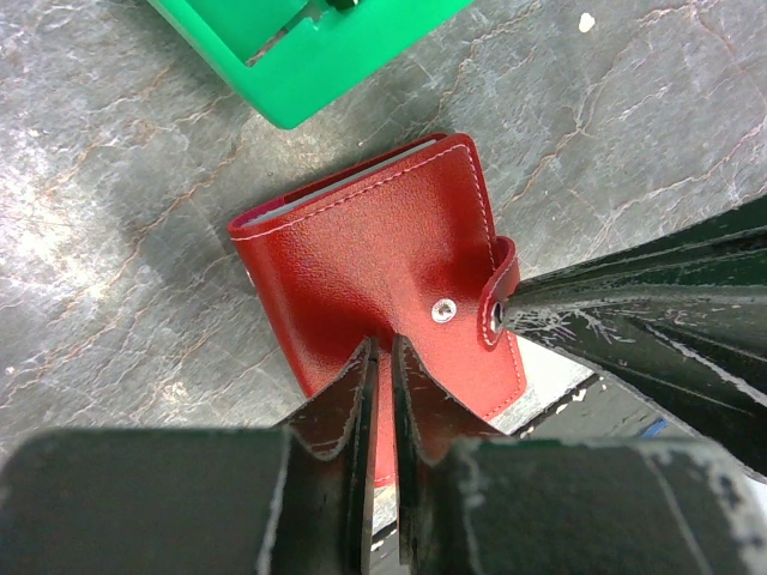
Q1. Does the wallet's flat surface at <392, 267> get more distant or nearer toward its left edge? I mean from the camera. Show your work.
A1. Normal (right, down, forward): x=0.38, y=0.32, z=-0.87
Result: nearer

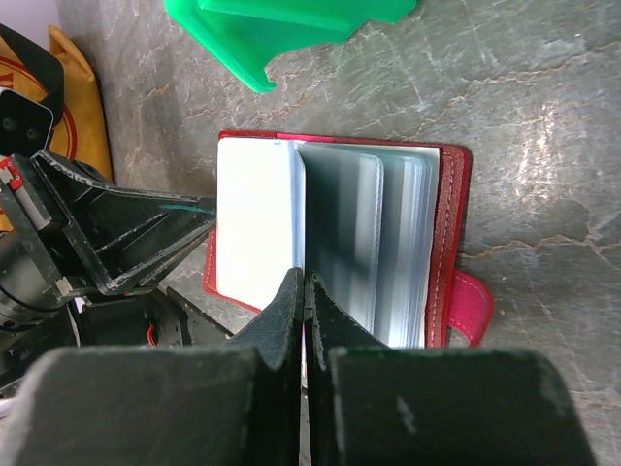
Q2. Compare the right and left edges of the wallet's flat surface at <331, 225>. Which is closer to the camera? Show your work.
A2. Normal (right, down, forward): x=-0.72, y=0.11, z=-0.68
Result: the right edge

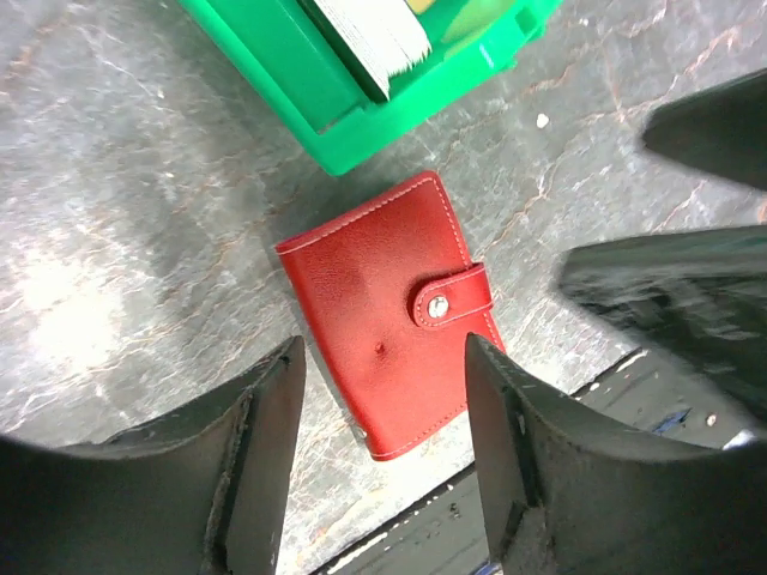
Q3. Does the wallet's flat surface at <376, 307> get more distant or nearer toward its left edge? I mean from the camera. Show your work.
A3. Normal (right, down, forward): x=0.37, y=0.12, z=-0.92
Result: nearer

